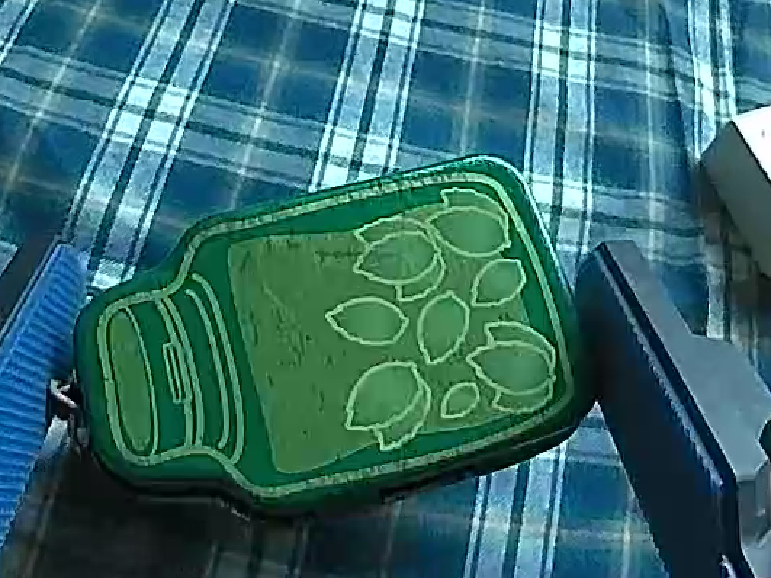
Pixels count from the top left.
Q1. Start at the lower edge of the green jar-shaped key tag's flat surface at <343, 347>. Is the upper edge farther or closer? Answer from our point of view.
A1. farther

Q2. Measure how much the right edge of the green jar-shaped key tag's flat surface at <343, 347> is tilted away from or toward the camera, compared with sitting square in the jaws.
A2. away from the camera by 1°

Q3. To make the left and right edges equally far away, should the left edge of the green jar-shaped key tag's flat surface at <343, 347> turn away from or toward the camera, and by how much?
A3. turn it away from the camera by 3°

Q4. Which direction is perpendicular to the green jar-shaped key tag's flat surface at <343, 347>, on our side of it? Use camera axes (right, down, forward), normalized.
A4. (0.09, -0.33, -0.94)

